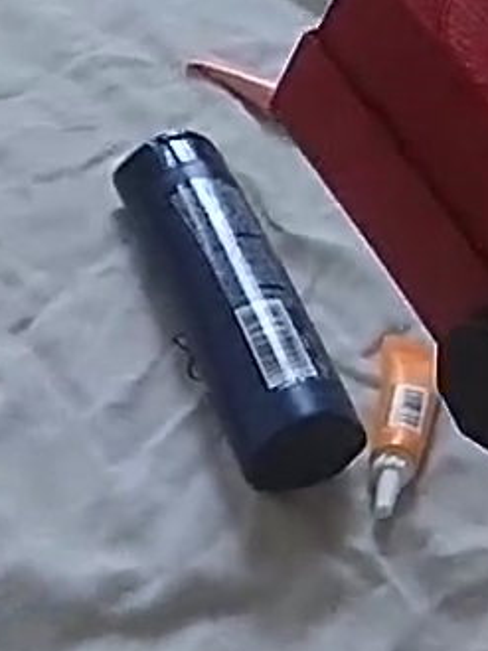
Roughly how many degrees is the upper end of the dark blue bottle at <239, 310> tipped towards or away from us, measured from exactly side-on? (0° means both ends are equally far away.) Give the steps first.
Ends: upper <152, 139>; lower <318, 484>
Axis, lower to upper (right, down, forward): [-0.36, -0.69, 0.63]
Result: away from us by 41°
